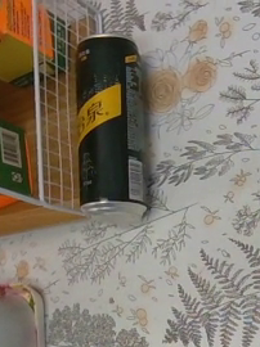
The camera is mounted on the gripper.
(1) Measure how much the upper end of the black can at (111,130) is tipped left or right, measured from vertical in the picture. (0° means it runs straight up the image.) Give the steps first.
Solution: Ends: upper (110,34); lower (112,217)
Result: Left by 1°
